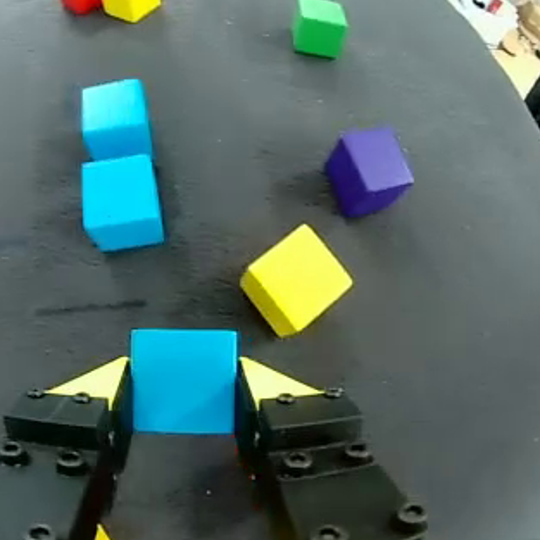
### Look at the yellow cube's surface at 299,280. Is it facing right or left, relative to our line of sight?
Right

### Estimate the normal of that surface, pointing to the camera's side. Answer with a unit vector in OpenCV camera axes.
x=0.18, y=-0.26, z=-0.95

